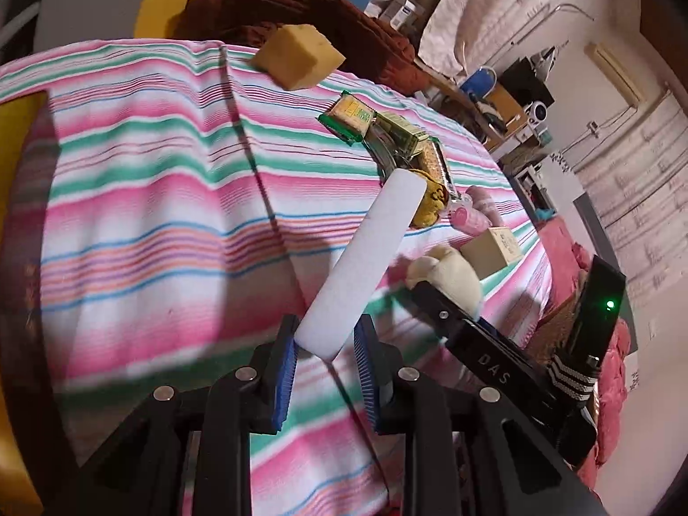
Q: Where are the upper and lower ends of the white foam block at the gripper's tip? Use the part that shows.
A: x=414, y=173 and x=311, y=353
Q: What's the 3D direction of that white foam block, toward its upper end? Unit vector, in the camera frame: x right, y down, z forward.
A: (0.50, -0.86, 0.13)
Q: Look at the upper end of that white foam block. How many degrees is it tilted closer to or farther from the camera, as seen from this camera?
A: 10 degrees farther from the camera
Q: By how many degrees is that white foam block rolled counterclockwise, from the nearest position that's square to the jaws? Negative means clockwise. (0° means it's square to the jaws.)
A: -32
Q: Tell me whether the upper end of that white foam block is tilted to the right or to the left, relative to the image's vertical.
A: to the right
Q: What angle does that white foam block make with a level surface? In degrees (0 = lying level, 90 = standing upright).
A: 33 degrees
